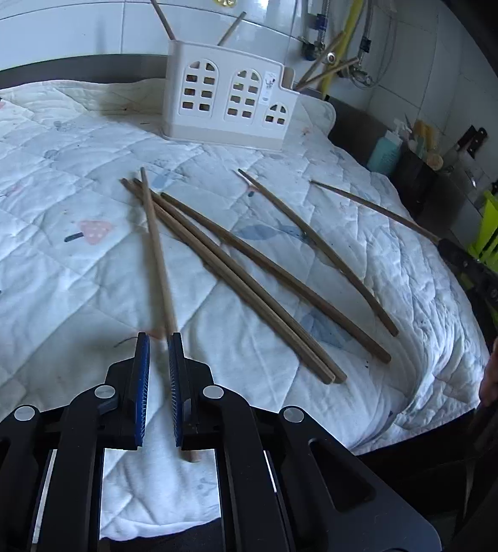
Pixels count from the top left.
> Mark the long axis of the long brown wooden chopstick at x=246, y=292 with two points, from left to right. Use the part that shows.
x=148, y=201 and x=337, y=387
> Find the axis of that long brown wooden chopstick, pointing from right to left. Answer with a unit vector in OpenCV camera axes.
(-0.71, -0.66, 0.23)
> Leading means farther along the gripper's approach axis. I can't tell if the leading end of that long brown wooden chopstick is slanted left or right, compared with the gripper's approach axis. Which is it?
Left
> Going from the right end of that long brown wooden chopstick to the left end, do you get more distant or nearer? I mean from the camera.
More distant
